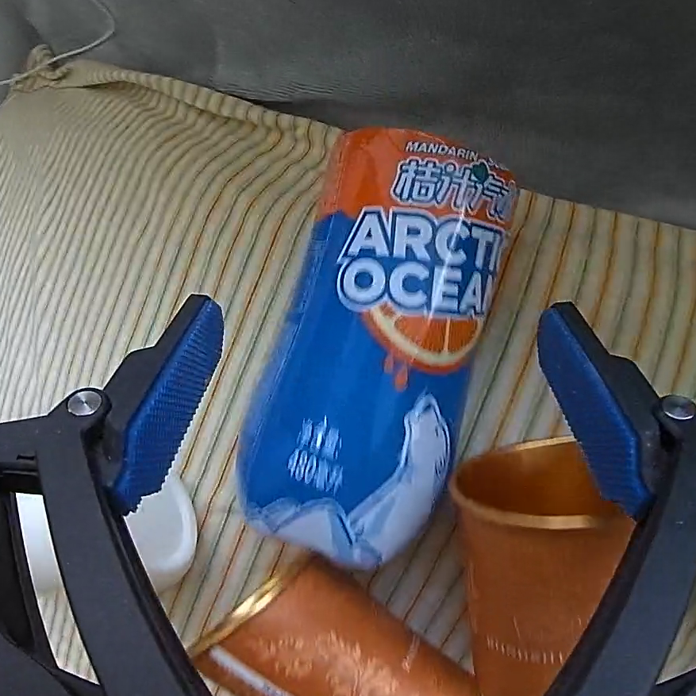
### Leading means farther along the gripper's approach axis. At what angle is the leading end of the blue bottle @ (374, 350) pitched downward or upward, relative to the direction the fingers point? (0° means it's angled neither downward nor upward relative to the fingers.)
57 deg up

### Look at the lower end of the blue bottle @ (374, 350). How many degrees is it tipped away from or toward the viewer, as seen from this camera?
2 deg away

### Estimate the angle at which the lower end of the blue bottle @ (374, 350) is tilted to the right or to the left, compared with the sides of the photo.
15 deg left

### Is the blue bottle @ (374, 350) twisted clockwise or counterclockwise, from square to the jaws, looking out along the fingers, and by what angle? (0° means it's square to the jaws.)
17 deg CW

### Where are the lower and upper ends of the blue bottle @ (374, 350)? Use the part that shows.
(315, 561) and (428, 134)

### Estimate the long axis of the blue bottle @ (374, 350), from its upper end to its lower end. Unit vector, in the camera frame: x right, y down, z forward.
(-0.26, 0.97, 0.04)

